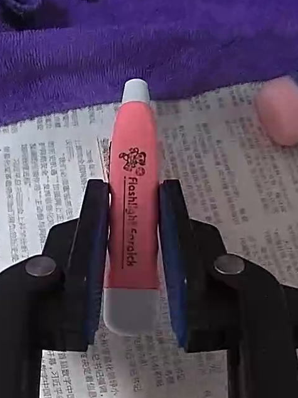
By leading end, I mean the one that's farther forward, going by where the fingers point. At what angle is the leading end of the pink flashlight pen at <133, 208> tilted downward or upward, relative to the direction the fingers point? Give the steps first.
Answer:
Ends: upper <133, 79>; lower <132, 335>
Axis, lower to upper (right, down, forward): x=-0.01, y=-0.97, z=0.24
Fingers: x=-0.05, y=-0.52, z=0.86
Result: 45 degrees up.
